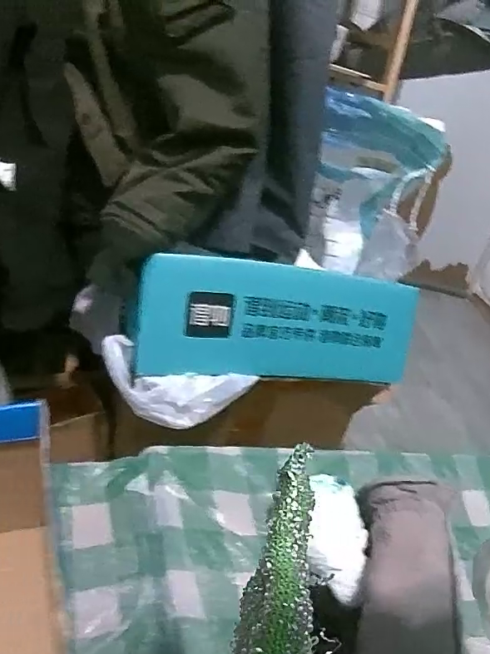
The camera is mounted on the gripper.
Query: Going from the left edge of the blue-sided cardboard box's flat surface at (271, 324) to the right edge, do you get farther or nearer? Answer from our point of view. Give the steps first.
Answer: Normal (right, down, forward): x=0.32, y=0.22, z=-0.92
Result: farther
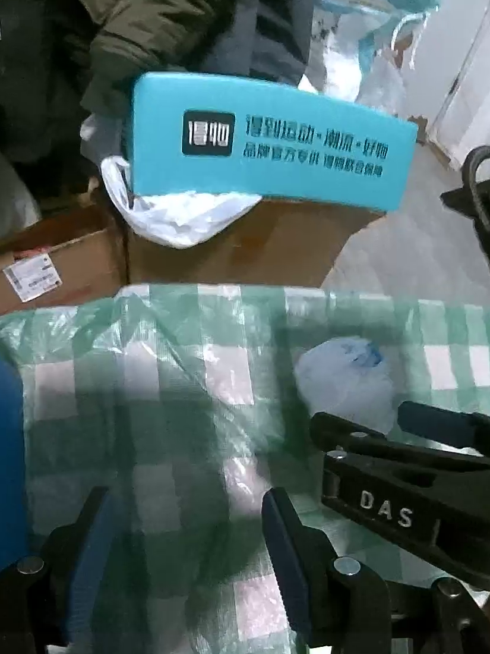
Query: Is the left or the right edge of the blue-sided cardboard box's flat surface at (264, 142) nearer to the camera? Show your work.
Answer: Normal (right, down, forward): x=0.29, y=0.62, z=-0.72
Result: left
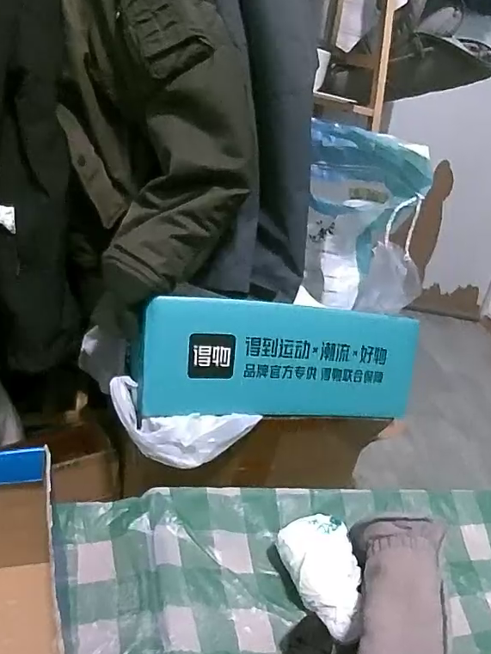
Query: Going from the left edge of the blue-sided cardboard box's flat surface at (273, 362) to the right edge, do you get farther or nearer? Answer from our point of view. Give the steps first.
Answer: Normal (right, down, forward): x=0.30, y=0.16, z=-0.94
Result: farther
